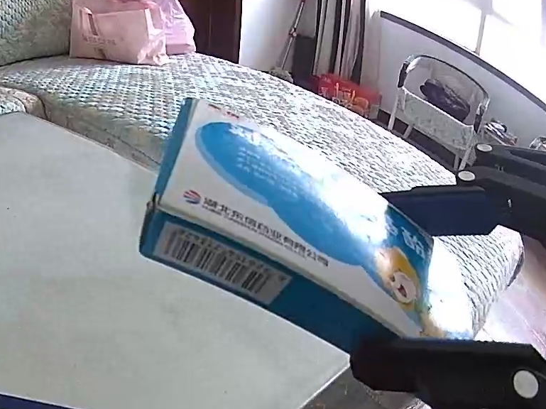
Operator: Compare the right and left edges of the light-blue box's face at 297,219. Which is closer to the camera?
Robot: left
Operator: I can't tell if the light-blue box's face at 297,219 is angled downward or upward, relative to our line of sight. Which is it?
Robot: up
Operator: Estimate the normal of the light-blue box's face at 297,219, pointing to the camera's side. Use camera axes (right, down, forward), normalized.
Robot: x=0.47, y=-0.66, z=-0.59
